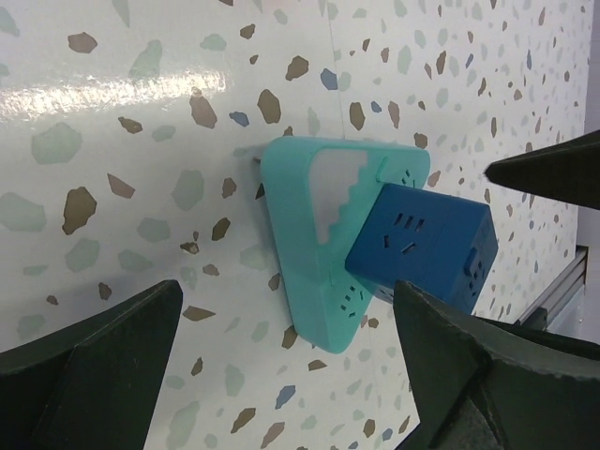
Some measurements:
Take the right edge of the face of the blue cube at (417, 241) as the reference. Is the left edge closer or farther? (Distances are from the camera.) Farther
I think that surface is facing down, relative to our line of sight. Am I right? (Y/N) N
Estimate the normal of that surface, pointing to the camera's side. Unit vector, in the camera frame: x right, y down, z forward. [-0.46, -0.44, -0.77]
